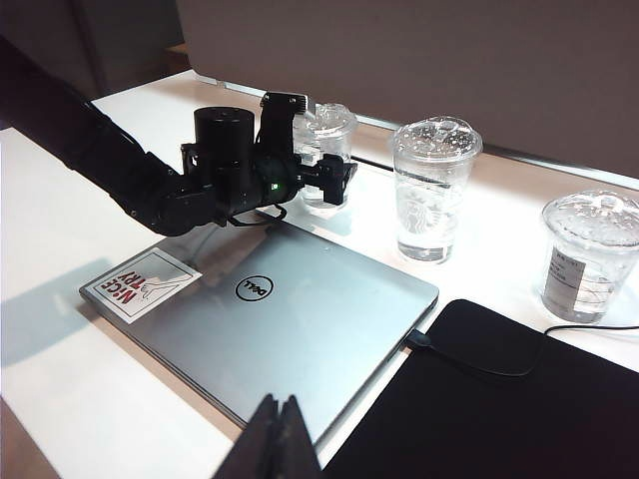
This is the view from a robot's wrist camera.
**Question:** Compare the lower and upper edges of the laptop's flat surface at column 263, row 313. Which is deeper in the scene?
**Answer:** the upper edge

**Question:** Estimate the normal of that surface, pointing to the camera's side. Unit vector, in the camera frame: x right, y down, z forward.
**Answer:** x=-0.06, y=-0.81, z=-0.59

